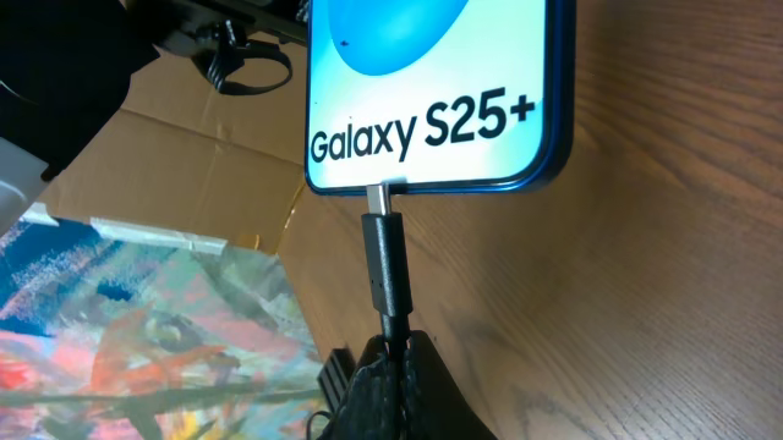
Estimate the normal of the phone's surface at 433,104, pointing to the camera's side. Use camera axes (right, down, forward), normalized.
[-0.72, -0.02, -0.70]
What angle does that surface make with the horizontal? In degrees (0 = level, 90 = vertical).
13°
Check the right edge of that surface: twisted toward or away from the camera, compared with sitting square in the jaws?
toward the camera
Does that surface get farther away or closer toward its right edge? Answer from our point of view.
closer
